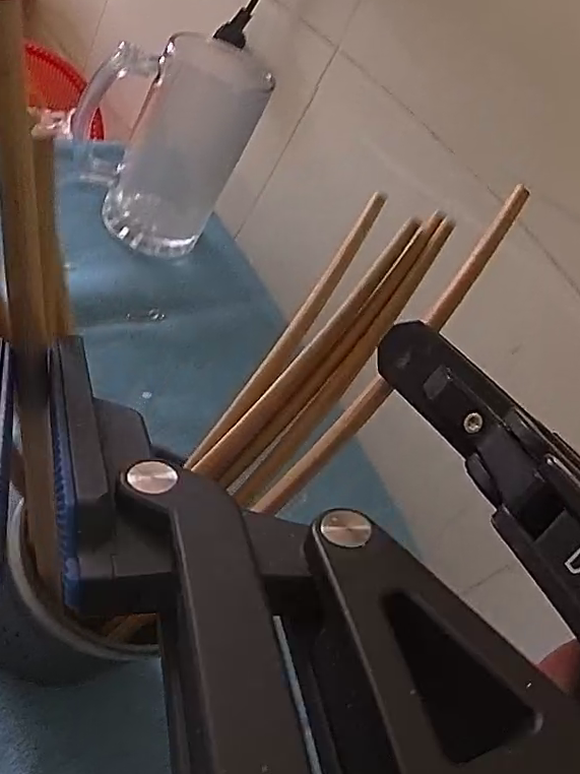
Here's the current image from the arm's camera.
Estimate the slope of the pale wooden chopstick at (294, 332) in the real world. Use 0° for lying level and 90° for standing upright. 54 deg
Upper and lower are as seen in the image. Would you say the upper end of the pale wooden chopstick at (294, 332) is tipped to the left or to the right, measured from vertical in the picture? right
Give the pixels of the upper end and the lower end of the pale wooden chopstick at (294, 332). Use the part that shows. (383, 193) and (194, 464)
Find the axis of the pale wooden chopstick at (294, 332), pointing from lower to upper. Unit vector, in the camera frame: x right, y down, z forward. [0.59, -0.80, -0.07]
